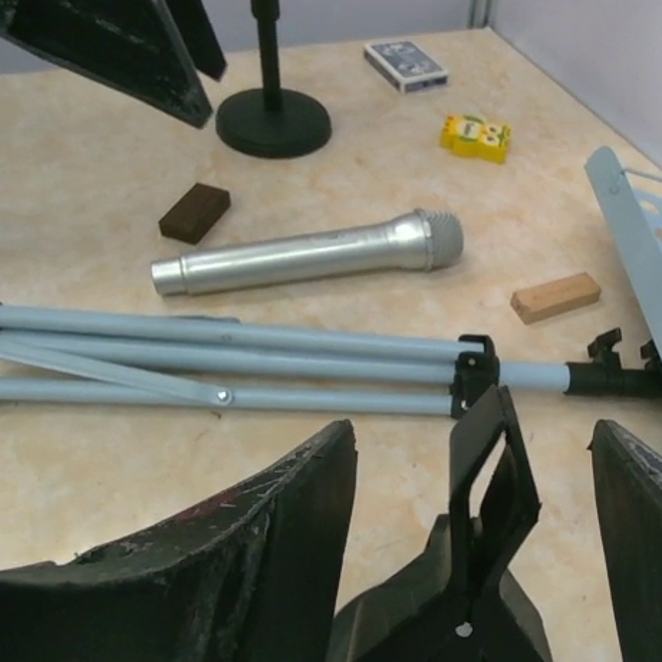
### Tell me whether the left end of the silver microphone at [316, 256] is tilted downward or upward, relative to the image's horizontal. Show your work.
Ends: left [153, 281]; right [462, 234]
Result: downward

